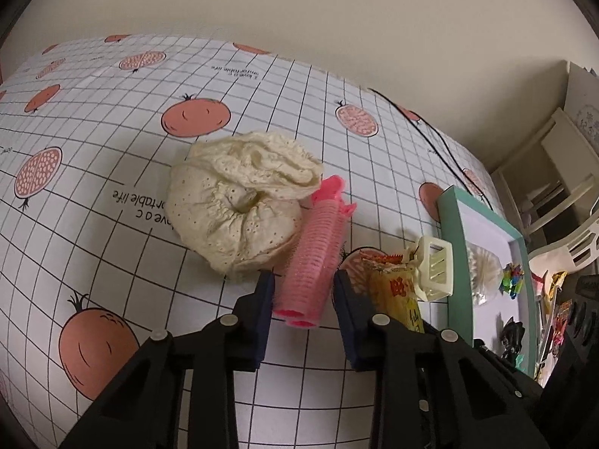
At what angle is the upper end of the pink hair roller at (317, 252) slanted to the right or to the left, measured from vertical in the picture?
16 degrees to the right.

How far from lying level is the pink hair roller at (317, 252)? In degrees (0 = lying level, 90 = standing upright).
10 degrees.

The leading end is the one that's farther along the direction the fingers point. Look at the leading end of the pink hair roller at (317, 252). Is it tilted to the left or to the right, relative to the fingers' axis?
To the right.

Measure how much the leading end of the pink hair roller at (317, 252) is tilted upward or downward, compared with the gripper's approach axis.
29 degrees upward.

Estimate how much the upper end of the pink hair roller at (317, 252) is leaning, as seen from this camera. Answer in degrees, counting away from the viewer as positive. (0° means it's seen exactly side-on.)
42

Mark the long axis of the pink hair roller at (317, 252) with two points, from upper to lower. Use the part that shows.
(337, 175) and (294, 327)

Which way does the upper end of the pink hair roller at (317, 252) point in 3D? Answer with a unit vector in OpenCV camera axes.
x=0.27, y=-0.70, z=0.67

